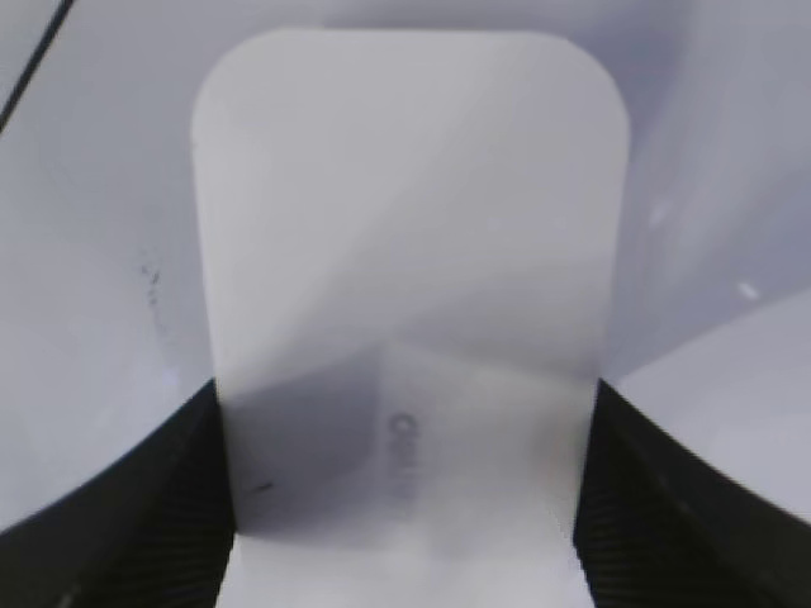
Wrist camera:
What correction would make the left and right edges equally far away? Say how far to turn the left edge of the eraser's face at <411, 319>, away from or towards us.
Turn it towards us by 1°.
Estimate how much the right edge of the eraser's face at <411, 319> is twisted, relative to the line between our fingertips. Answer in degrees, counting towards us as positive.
3
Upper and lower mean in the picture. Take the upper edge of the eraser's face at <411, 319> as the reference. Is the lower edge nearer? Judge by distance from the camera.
Nope.
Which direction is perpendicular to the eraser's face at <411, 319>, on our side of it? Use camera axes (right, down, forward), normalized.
x=-0.02, y=0.36, z=-0.93
